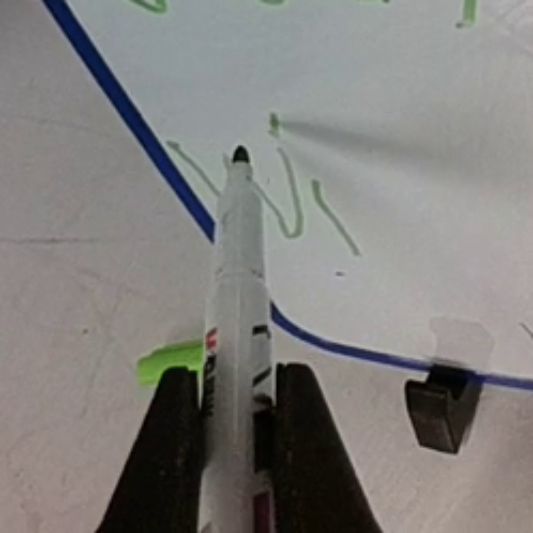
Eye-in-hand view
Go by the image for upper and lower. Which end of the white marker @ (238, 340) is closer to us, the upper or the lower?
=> Lower.
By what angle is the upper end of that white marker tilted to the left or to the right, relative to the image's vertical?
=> Right by 1°.
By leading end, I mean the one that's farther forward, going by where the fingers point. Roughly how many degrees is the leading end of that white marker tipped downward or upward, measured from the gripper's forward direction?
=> Down by 2°.
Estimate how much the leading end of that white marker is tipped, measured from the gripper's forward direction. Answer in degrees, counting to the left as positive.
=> 0
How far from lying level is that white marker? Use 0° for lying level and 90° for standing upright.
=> 23°.
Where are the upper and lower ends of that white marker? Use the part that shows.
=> (240, 148) and (236, 532)
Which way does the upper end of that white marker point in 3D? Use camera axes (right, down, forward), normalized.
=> (-0.02, -0.69, 0.72)
